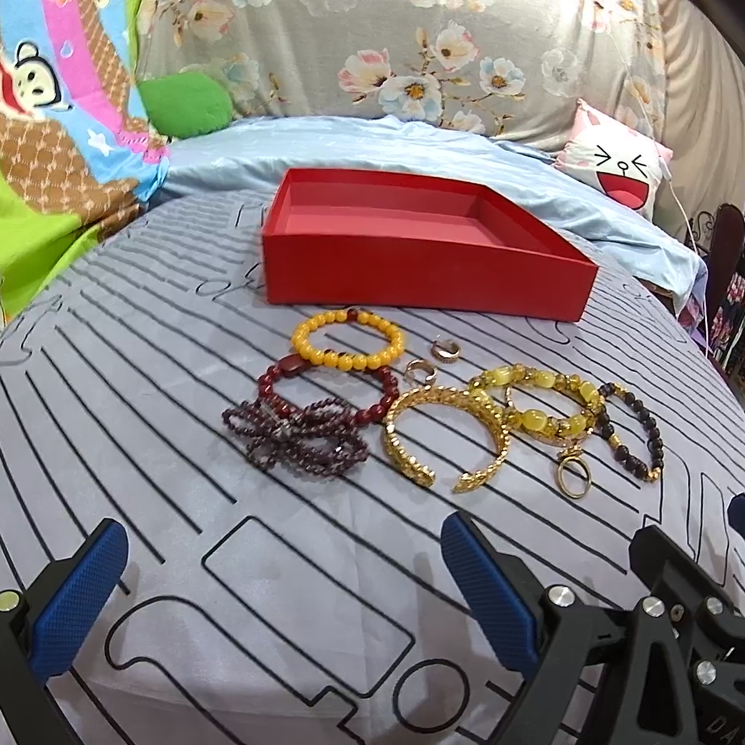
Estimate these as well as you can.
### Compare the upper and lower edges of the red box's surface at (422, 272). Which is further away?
Lower.

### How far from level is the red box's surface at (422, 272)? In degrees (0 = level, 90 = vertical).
89°.

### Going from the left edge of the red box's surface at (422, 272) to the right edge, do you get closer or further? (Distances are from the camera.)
Further.

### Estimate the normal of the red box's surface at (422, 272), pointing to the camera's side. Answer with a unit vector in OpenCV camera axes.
[0.11, 0.64, -0.76]

